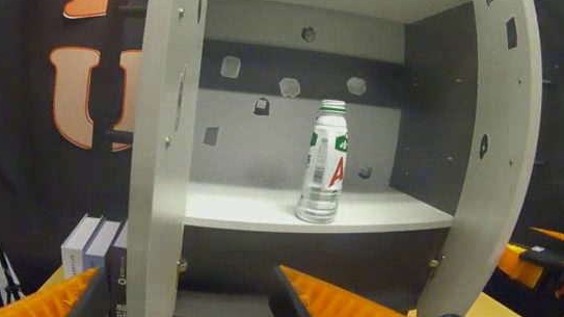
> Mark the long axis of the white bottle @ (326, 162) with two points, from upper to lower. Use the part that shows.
(332, 100) and (315, 223)
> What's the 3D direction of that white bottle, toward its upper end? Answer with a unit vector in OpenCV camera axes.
(0.10, -0.99, -0.14)
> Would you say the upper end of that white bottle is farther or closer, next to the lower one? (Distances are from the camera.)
Closer.
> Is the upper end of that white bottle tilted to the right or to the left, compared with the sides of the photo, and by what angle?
Right by 8 deg.
